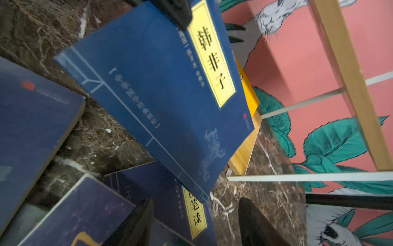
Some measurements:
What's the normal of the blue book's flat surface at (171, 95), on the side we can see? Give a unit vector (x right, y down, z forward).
[0.63, 0.09, -0.77]
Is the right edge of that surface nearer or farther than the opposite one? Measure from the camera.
farther
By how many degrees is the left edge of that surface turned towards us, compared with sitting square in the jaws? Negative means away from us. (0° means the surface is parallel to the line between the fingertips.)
38
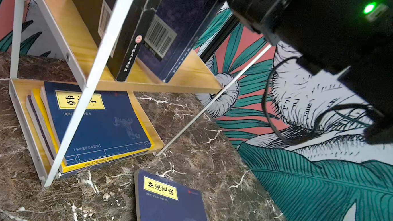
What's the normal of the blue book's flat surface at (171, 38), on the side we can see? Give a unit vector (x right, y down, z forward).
[-0.29, 0.16, -0.94]
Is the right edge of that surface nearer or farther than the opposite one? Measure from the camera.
nearer
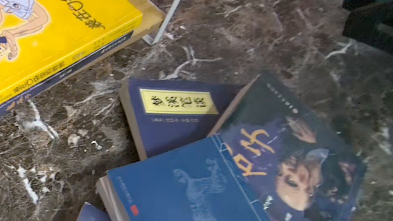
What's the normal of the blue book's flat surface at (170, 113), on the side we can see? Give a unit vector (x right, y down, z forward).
[0.56, -0.57, -0.61]
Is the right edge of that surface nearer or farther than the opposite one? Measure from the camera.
farther
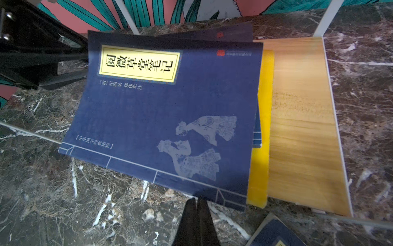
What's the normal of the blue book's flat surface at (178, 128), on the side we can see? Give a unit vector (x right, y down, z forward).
[-0.22, -0.36, -0.90]
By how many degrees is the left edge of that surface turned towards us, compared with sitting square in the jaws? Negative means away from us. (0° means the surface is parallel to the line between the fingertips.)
-14
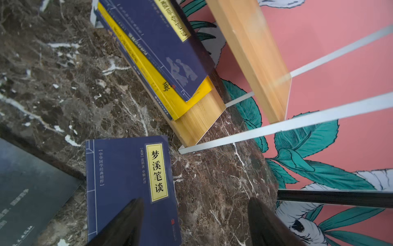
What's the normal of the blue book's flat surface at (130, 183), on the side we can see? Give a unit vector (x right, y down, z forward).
[0.60, -0.29, -0.74]
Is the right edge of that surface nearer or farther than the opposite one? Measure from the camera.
farther
